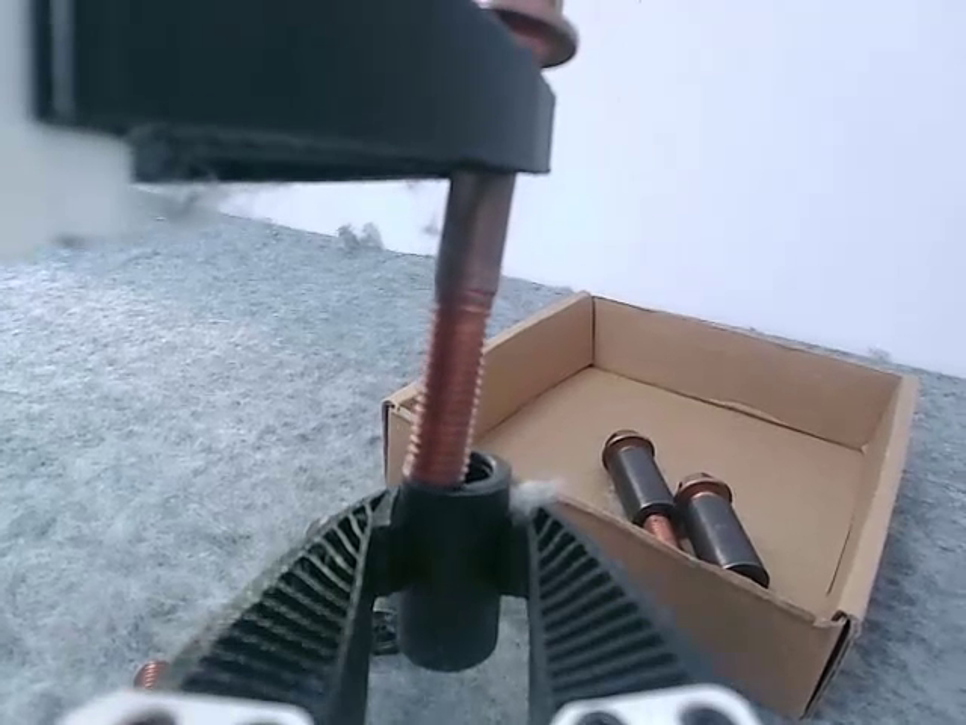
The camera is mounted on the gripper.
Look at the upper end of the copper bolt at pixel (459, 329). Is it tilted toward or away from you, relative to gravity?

Away.

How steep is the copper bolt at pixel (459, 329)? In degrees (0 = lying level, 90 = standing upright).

77°.

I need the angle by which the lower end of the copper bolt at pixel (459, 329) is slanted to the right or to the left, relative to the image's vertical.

10° left.

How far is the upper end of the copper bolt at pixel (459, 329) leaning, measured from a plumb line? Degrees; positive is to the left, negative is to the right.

-9

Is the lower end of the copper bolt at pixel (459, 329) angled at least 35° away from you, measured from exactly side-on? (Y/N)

N

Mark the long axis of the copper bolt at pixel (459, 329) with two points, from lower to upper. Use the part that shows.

(432, 485) and (487, 171)

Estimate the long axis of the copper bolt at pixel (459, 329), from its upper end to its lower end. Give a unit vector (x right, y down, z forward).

(-0.18, 0.95, 0.27)

